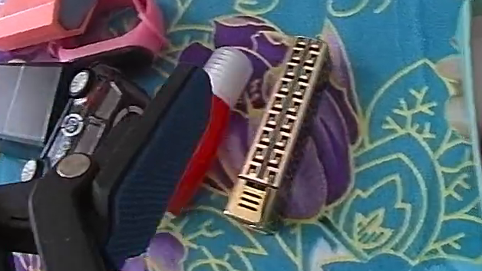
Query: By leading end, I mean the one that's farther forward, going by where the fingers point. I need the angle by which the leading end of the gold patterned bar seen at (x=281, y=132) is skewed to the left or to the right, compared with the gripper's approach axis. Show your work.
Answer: Ends: upper (x=317, y=38); lower (x=246, y=224)
Axis, lower to upper (right, down, forward): [0.38, -0.89, 0.23]
Fingers: [0.23, -0.63, 0.74]
Result: Right by 17 degrees
